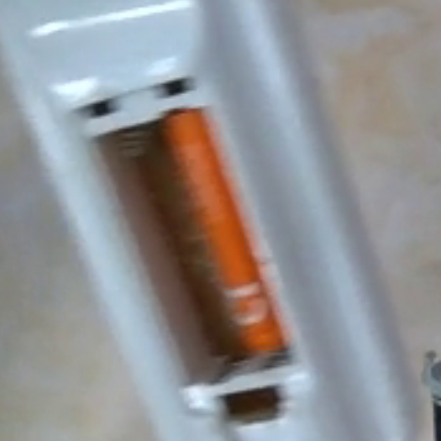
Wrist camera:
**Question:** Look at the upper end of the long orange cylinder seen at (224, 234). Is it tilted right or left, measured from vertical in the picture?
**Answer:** Left.

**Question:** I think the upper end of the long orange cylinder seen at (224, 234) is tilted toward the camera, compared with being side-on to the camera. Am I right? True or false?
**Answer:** True.

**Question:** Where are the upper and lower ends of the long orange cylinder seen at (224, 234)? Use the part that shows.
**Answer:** (180, 109) and (267, 355)

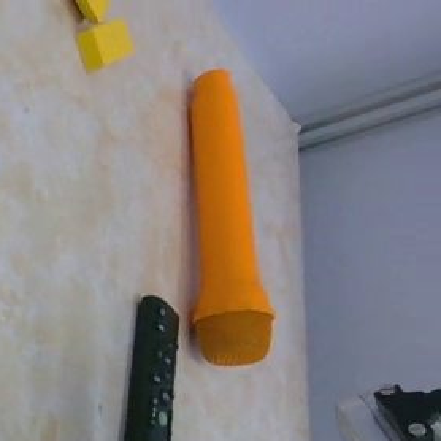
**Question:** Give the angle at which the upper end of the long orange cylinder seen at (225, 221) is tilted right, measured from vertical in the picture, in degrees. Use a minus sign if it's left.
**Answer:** -5

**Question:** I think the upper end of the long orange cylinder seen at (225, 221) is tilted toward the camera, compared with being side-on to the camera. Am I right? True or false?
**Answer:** False.

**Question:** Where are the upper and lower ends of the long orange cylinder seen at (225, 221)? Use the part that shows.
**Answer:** (213, 71) and (237, 364)

